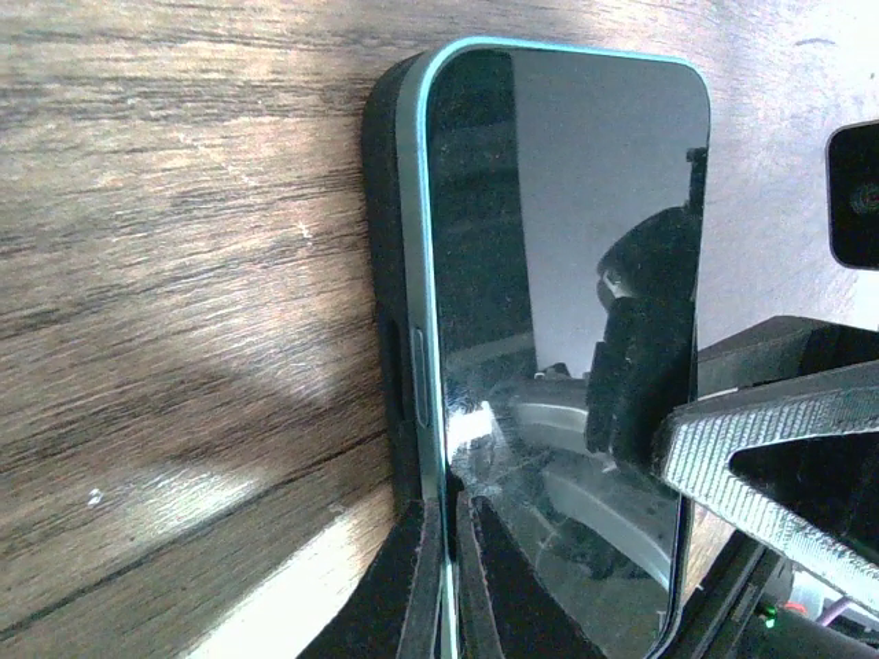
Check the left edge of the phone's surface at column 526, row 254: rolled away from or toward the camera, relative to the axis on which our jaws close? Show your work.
Normal (right, down, forward): (0.55, 0.20, -0.81)
Line between the fingertips: (1.00, -0.01, -0.02)
Result: toward
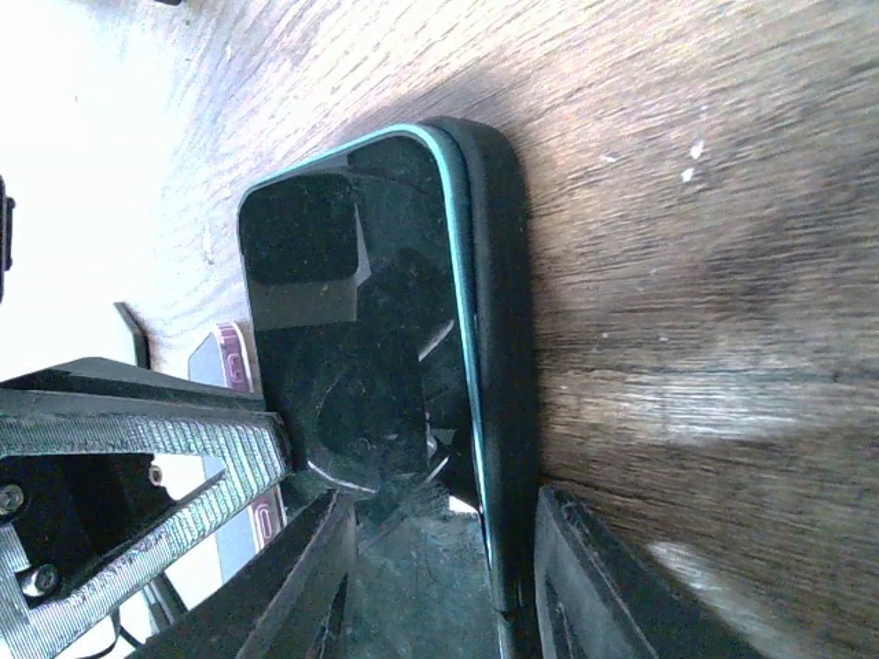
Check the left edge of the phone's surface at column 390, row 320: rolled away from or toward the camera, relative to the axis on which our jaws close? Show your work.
Normal (right, down, forward): (-0.69, 0.13, -0.71)
Line between the fingertips: (1.00, 0.00, -0.01)
Result: away
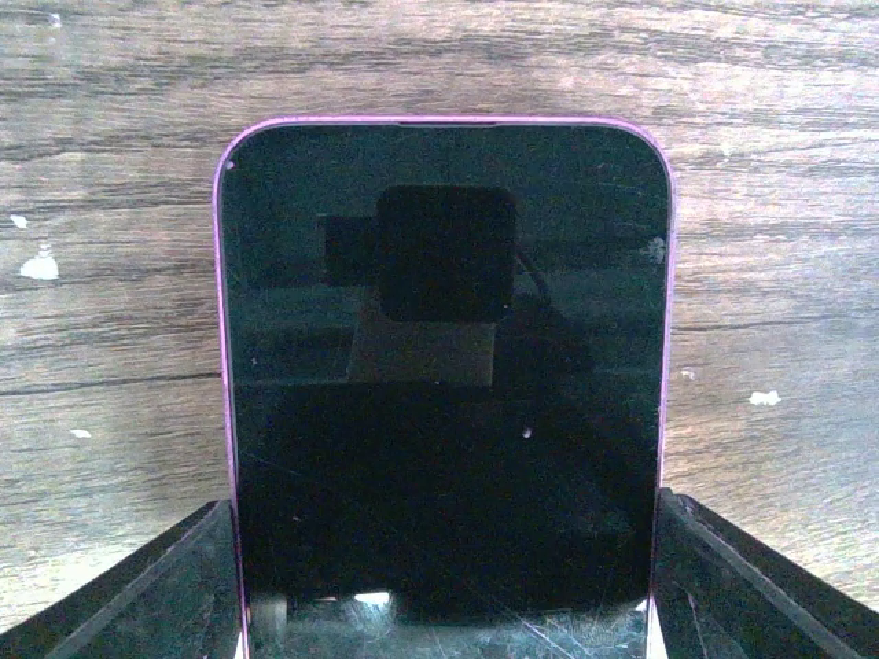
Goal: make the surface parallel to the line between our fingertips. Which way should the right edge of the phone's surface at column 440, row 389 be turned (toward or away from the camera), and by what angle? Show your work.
Normal (right, down, forward): (0.04, 0.13, -0.99)
Line between the fingertips: (1.00, -0.01, -0.02)
Result: turn it toward the camera by 3 deg
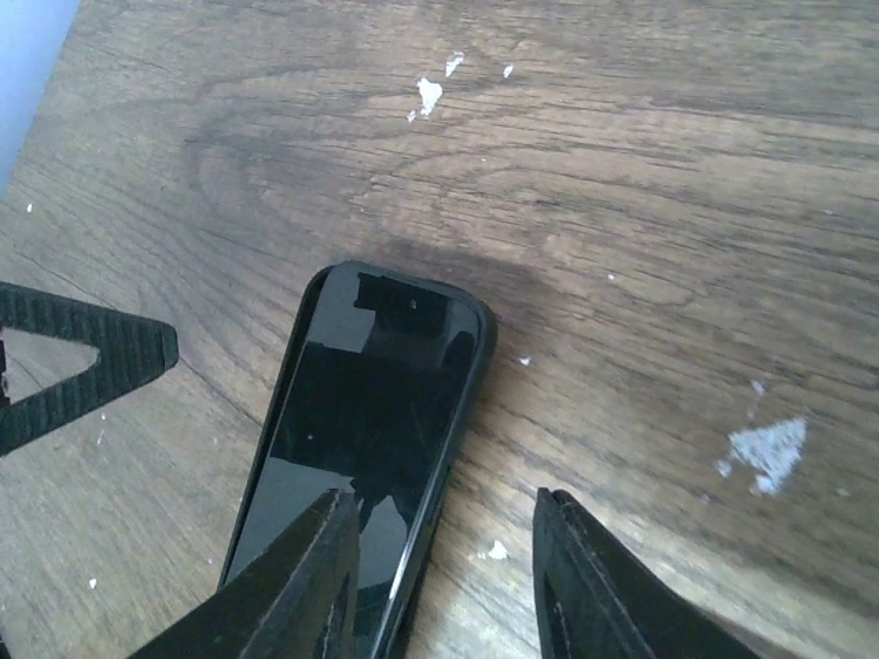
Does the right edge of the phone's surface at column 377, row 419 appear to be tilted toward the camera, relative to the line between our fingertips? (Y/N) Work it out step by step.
Normal (right, down, forward): (-0.57, -0.17, -0.80)
Line between the fingertips: (1.00, 0.00, -0.01)
Result: Y
